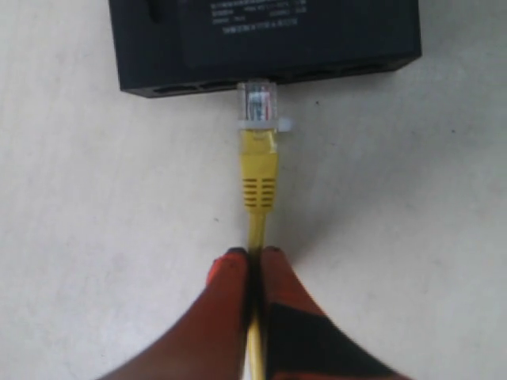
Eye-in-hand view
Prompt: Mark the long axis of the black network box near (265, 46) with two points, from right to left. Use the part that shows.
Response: (422, 35) and (115, 54)

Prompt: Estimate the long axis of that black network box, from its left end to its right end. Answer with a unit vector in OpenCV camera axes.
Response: x=1.00, y=-0.02, z=-0.10

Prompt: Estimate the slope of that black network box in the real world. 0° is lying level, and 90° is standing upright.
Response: 0°

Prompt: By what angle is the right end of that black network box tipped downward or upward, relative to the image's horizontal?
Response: up by 3°

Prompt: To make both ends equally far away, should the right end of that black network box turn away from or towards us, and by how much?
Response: turn it away from us by 3°

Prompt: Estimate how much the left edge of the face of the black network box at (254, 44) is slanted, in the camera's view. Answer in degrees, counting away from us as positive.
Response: 6

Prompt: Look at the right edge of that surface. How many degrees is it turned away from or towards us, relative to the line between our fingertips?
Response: towards by 6°

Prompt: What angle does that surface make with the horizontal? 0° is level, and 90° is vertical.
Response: 2°

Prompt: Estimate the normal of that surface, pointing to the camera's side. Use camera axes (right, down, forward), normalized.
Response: x=-0.10, y=0.18, z=-0.98

